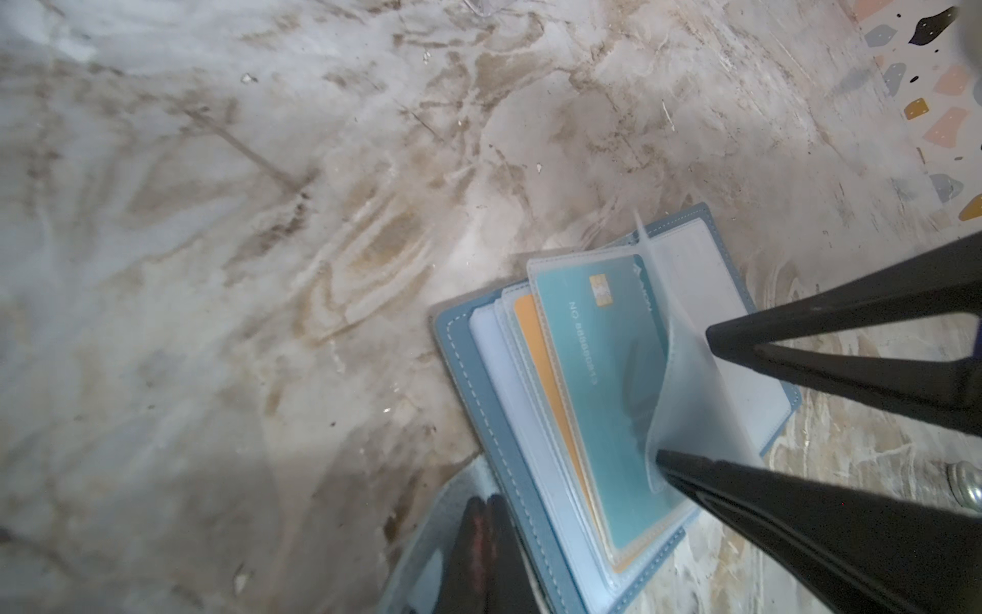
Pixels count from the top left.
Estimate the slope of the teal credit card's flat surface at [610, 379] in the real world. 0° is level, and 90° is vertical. 2°
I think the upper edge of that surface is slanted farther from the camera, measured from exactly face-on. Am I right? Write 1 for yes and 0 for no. 1
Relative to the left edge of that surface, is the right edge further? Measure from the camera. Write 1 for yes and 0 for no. 1
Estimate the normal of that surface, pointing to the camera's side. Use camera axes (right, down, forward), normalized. x=0.42, y=-0.26, z=-0.87
